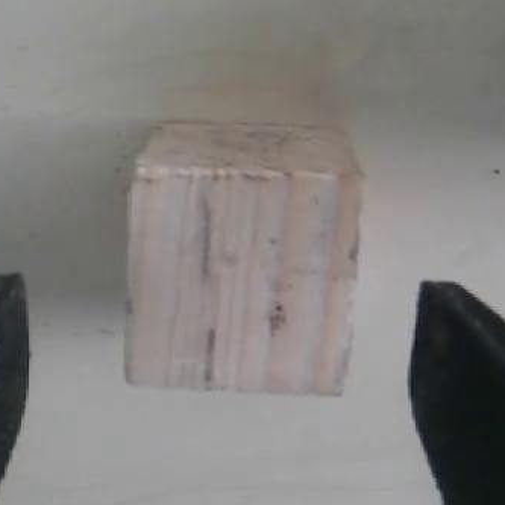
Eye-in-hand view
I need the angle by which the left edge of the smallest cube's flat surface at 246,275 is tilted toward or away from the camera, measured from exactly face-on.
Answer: 0 deg
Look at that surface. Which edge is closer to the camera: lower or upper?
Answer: the upper edge
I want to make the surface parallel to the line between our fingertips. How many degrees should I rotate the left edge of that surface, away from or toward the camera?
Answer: turn it 2 deg toward the camera
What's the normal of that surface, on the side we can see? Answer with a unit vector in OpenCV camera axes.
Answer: x=0.01, y=0.35, z=-0.94
